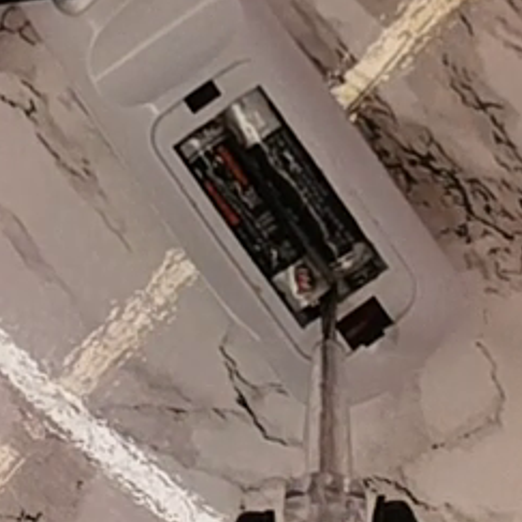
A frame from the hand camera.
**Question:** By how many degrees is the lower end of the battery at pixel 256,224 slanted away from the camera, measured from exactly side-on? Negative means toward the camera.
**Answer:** 3

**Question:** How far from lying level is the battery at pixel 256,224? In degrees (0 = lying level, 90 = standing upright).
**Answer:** 0 degrees

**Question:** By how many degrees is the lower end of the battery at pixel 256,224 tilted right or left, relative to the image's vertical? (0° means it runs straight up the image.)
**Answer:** Right by 35 degrees

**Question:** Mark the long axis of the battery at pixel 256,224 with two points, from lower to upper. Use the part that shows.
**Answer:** 320,313 and 193,133

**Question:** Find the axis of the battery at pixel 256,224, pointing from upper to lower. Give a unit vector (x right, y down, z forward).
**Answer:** x=0.58, y=0.81, z=0.10

